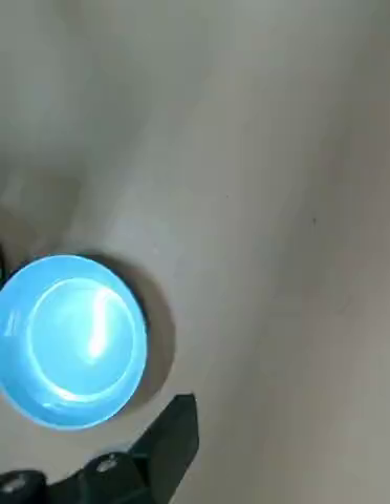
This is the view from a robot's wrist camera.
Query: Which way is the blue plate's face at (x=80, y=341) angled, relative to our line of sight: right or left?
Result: left
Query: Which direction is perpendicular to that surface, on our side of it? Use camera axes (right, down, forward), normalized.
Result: x=-0.46, y=0.02, z=-0.89
